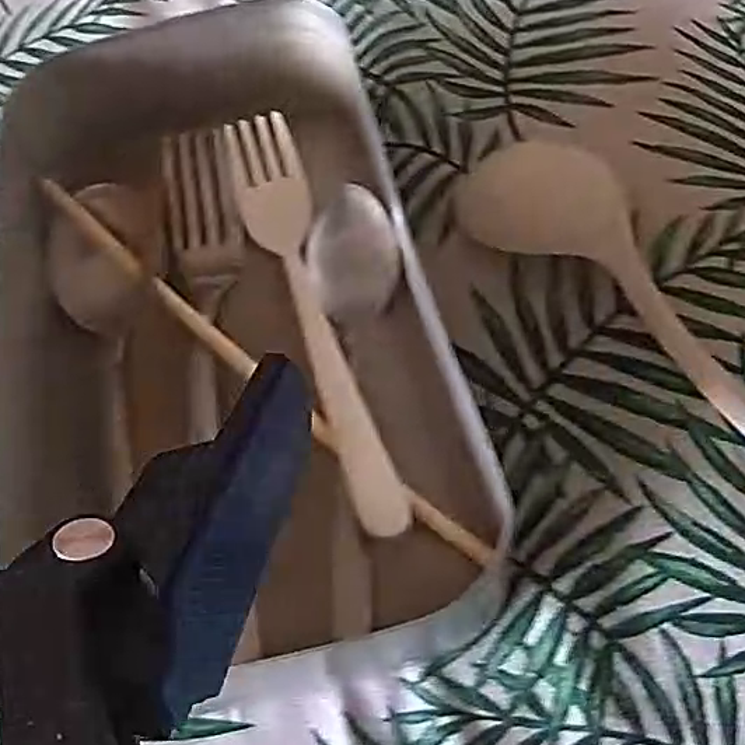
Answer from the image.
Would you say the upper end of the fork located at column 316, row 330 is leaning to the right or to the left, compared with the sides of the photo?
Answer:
Left
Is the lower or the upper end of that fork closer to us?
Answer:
Lower
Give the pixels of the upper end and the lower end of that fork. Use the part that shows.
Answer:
column 247, row 119 and column 396, row 536
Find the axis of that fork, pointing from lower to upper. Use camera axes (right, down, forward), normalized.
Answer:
(-0.32, -0.81, 0.49)
